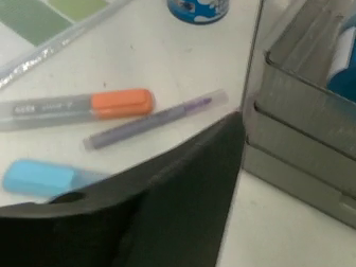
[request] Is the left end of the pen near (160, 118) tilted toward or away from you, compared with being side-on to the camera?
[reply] Toward
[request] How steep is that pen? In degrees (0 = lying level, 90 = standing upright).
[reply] 2 deg
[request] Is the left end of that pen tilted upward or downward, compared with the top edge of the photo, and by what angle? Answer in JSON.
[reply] {"direction": "down", "degrees": 21}
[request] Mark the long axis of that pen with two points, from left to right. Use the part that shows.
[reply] (85, 146) and (226, 93)
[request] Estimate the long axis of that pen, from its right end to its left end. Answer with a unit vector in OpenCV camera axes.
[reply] [-0.90, 0.37, -0.22]
